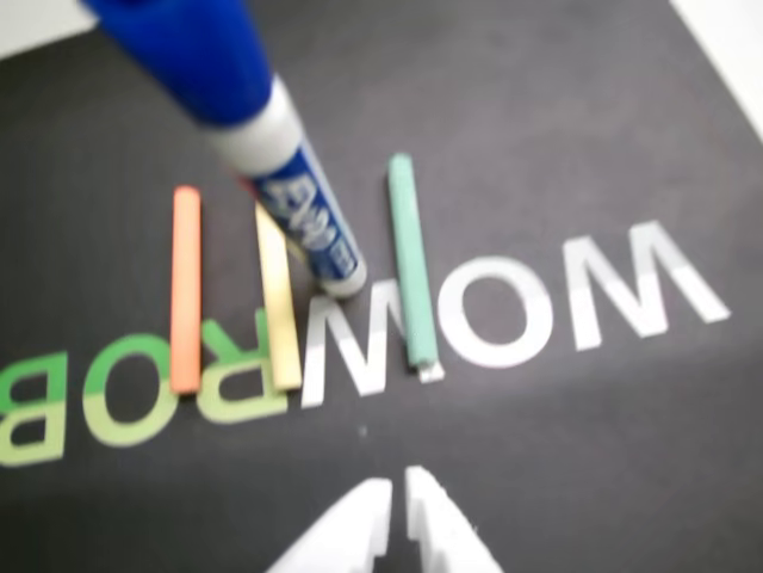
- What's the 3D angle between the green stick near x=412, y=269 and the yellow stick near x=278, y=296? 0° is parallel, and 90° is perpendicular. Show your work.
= Ends: upper x=396, y=153; lower x=427, y=382
Axis, lower to upper (right, down, forward): x=-0.10, y=-0.94, z=0.32
Other ends: upper x=266, y=202; lower x=289, y=390
Other axis, lower to upper: x=-0.20, y=-0.93, z=0.32
Result: 6°
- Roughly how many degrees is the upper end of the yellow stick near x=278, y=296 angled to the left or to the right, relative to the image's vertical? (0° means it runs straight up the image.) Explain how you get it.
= Ends: upper x=266, y=202; lower x=289, y=390
Result: 7° left
